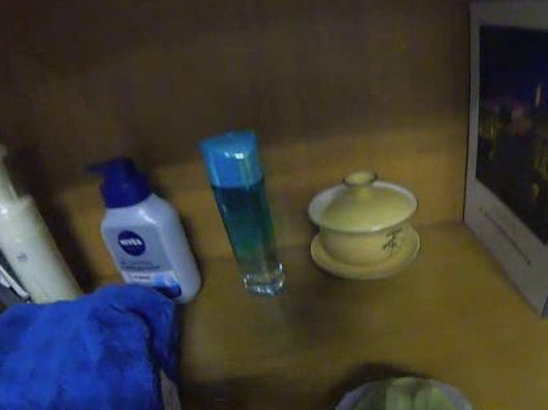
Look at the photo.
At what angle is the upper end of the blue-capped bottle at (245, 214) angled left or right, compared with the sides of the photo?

15 deg left.

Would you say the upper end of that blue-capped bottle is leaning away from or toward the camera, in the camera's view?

Toward.

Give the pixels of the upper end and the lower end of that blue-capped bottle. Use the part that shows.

(226, 133) and (268, 295)

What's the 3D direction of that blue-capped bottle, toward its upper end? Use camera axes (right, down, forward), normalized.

[-0.16, -0.85, -0.50]

